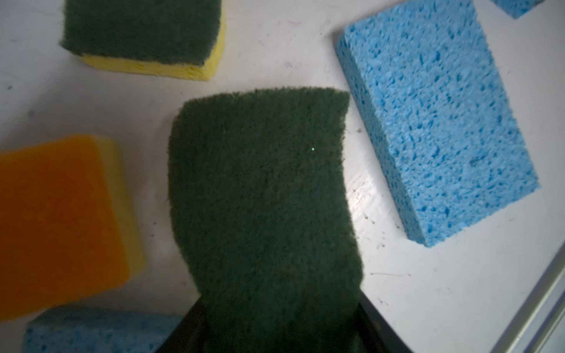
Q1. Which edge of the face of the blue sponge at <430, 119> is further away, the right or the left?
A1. the right edge

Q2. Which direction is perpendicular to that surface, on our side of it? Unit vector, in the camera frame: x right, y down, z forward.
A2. x=0.08, y=0.02, z=-1.00

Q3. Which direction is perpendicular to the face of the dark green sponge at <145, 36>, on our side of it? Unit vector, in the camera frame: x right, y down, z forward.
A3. x=0.10, y=0.05, z=-0.99

